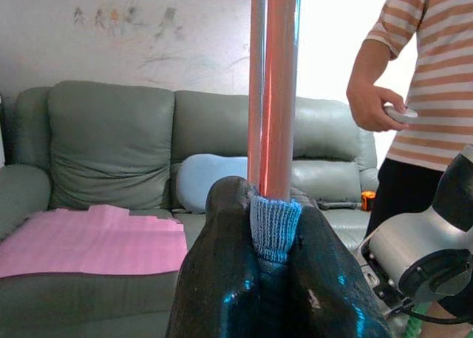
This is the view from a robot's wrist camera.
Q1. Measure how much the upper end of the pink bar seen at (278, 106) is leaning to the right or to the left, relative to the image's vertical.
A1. 3° to the right

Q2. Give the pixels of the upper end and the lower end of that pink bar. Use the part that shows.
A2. (285, 0) and (273, 199)

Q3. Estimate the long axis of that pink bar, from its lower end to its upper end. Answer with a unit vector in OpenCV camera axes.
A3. [0.04, -0.99, -0.11]

